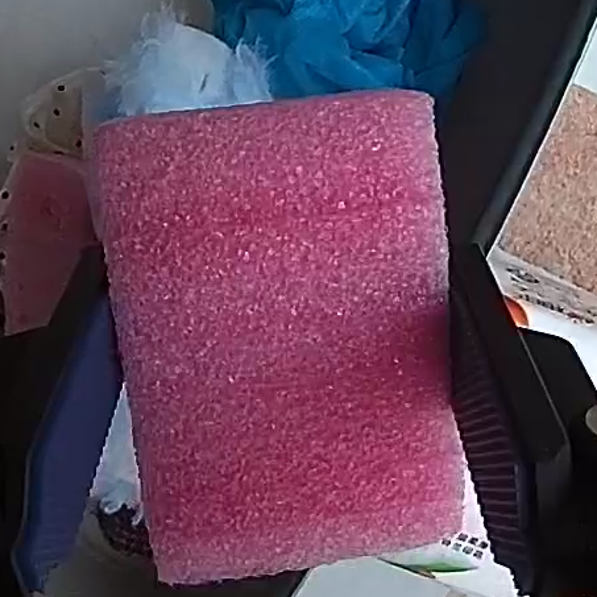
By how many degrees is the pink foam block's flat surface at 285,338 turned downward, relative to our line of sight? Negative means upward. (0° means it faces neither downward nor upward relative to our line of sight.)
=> 14
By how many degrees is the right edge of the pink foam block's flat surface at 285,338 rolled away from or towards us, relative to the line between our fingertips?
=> away from us by 2°
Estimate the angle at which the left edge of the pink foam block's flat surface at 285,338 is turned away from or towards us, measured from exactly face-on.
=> towards us by 2°
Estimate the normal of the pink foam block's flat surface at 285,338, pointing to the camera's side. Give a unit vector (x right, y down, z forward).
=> x=0.05, y=0.19, z=-0.98
